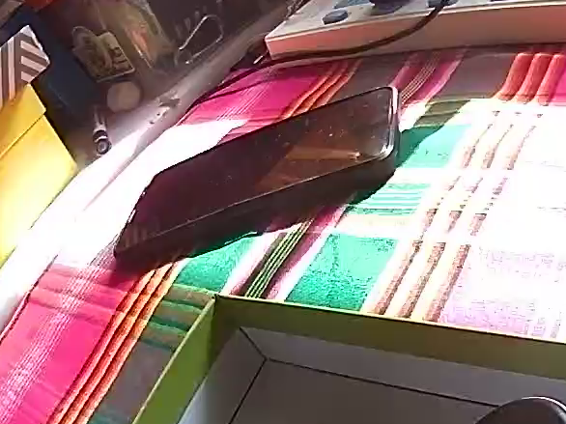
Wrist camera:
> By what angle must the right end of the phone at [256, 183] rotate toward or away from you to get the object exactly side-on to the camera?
turn it 24° away from me
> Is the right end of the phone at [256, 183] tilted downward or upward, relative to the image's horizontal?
up
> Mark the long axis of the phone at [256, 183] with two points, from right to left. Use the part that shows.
[408, 129] and [109, 247]
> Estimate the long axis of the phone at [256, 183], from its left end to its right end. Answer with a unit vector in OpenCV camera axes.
x=0.88, y=-0.30, z=-0.36
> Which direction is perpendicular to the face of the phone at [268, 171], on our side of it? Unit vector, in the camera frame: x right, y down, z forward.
x=-0.46, y=-0.73, z=-0.51
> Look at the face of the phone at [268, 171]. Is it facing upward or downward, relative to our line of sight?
up
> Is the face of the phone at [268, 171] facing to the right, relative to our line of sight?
nope
